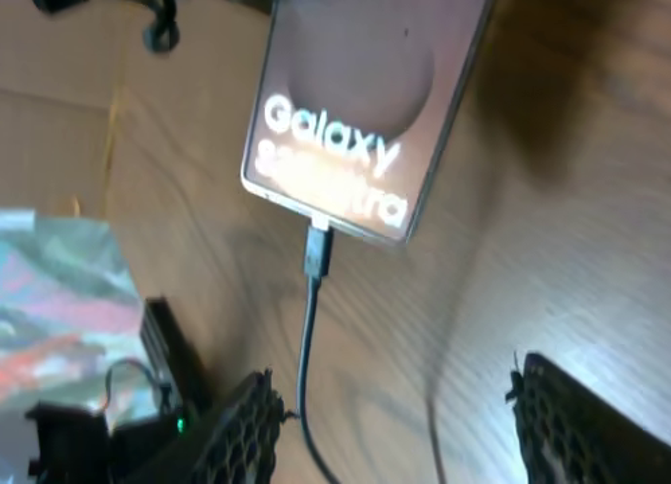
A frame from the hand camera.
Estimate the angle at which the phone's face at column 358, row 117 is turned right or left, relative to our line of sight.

Left by 21°

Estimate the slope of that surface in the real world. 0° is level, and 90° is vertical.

31°

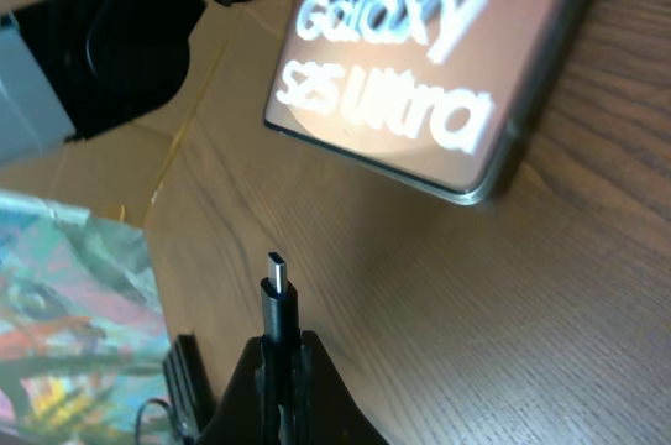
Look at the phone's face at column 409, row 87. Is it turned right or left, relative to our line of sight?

Left

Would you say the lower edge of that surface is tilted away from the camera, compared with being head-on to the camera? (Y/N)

N

